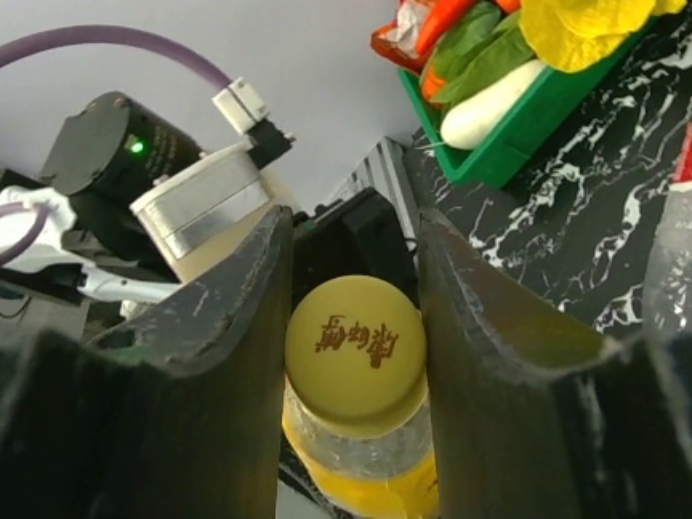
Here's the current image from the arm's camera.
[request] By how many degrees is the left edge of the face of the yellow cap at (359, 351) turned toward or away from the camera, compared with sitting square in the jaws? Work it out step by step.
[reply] Normal (right, down, forward): (-0.08, -0.36, -0.93)
Line between the fingertips: (1.00, 0.00, -0.04)
Result: 2 degrees away
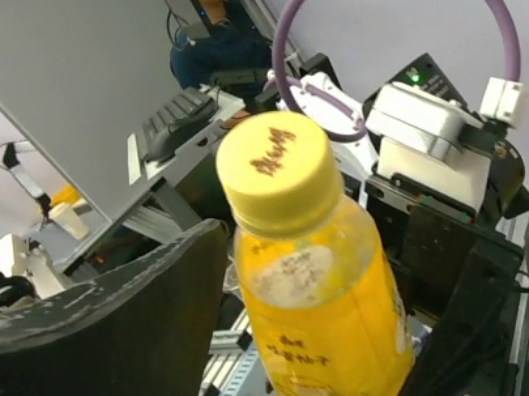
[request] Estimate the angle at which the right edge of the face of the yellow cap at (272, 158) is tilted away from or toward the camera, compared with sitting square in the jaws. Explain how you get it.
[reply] Normal (right, down, forward): (-0.22, -0.56, -0.80)
Line between the fingertips: (0.97, 0.00, -0.23)
Result: 2 degrees toward
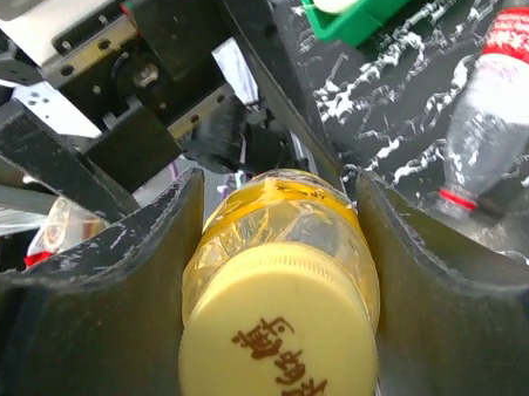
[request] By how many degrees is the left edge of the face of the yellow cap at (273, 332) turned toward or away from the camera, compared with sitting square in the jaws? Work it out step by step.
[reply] Normal (right, down, forward): (-0.07, 0.15, -0.99)
Line between the fingertips: (1.00, 0.00, -0.06)
Result: 1 degree away
